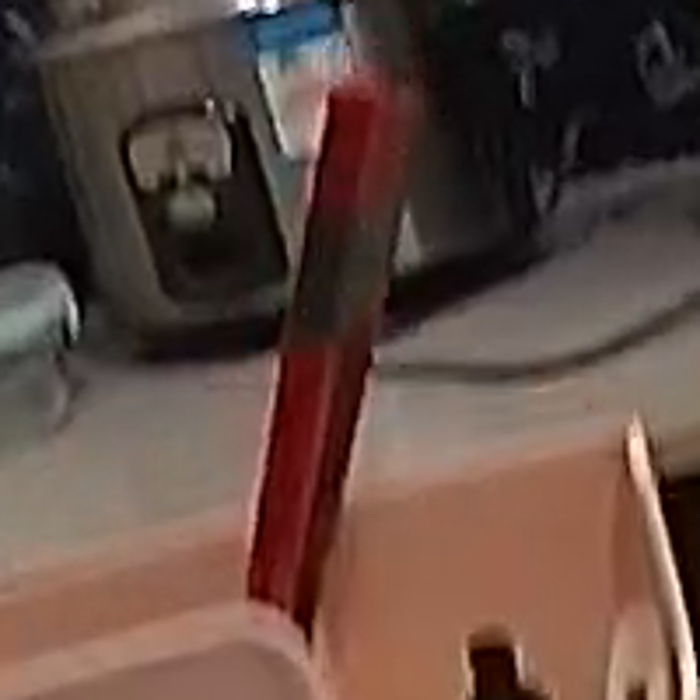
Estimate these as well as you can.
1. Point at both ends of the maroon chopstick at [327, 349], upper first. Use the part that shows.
[382, 74] and [274, 626]
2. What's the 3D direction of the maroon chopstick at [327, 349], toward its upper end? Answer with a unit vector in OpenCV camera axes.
[0.19, -0.96, -0.22]
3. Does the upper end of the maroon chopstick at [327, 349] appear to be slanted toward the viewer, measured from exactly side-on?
yes
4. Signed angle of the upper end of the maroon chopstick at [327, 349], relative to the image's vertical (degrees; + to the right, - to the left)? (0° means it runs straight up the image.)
11
